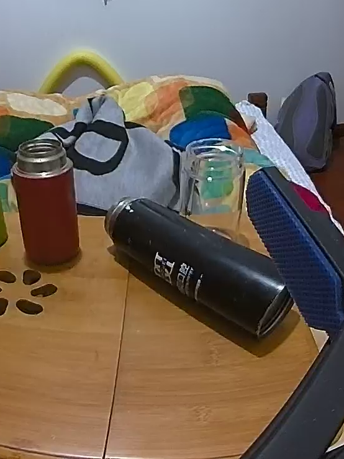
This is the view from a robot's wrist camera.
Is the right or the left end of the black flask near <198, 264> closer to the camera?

the right end

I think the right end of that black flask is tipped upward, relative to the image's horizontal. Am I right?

no

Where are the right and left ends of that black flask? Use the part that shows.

<287, 314> and <111, 208>

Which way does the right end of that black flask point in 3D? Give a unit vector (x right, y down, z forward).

(0.69, 0.43, -0.58)

